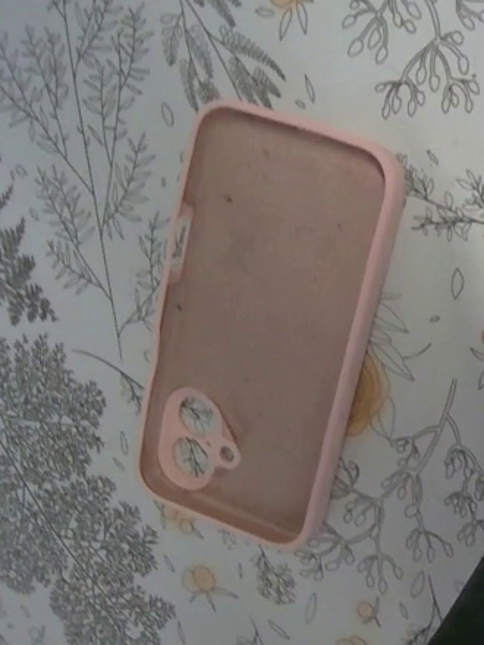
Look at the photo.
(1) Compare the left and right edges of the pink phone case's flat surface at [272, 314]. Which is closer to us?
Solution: The right edge
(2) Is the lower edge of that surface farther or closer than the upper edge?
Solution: Farther
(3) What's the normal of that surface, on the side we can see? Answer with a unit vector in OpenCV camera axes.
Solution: [-0.59, 0.16, -0.79]
